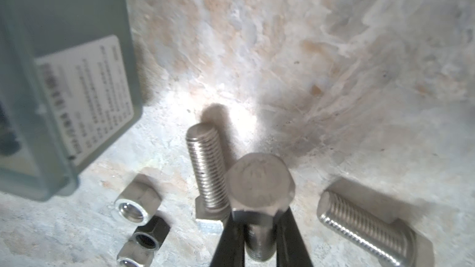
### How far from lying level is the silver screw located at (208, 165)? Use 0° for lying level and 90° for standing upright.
9 degrees

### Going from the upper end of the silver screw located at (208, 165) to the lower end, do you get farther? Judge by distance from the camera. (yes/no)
Yes

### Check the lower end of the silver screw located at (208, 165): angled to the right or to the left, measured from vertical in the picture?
Right

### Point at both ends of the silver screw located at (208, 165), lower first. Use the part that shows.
(218, 211) and (200, 123)

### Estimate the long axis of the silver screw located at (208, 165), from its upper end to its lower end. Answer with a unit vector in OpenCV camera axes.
(0.16, 0.90, 0.41)

